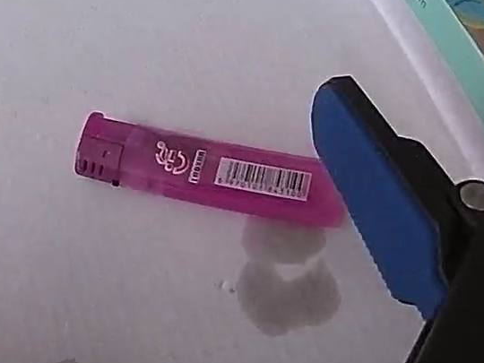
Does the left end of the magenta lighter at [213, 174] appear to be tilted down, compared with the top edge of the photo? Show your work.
Ends: left [79, 141]; right [348, 198]
Result: No.
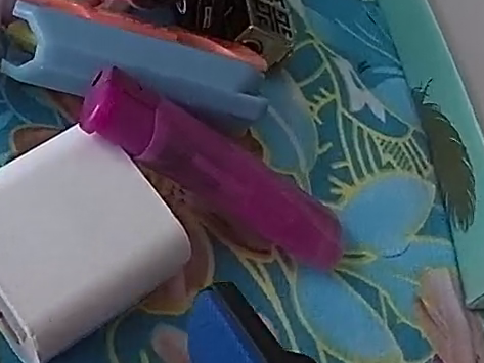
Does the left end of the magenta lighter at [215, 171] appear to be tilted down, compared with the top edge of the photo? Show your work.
Ends: left [89, 86]; right [338, 260]
Result: No.
